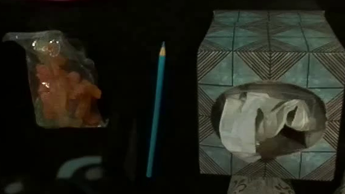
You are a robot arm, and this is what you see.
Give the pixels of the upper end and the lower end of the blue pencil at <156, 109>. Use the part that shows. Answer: <164, 42> and <148, 177>
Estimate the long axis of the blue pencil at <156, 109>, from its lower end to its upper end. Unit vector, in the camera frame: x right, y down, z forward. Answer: (0.11, -0.90, -0.43)
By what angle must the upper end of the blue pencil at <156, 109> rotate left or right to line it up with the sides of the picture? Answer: turn it 6 degrees left
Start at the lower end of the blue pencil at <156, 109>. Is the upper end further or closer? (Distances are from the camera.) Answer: closer
